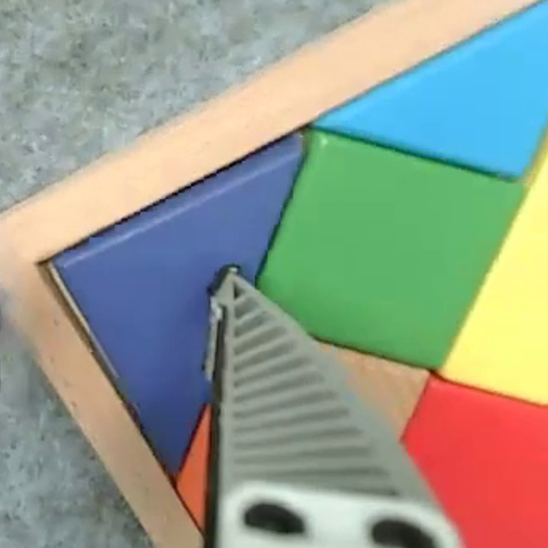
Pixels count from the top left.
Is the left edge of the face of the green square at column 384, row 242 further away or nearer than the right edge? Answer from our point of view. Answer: Nearer
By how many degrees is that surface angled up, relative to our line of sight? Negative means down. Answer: -20
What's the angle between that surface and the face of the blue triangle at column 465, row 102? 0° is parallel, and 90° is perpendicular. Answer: 0°
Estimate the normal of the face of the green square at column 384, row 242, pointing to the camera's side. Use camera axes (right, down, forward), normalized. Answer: [0.20, 0.37, -0.91]
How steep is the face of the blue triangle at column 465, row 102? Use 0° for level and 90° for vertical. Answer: 1°
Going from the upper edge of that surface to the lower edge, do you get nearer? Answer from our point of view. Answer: No
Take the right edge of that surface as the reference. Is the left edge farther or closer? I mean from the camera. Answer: Closer
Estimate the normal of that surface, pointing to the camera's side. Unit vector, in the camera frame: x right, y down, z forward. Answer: [0.21, 0.36, -0.91]
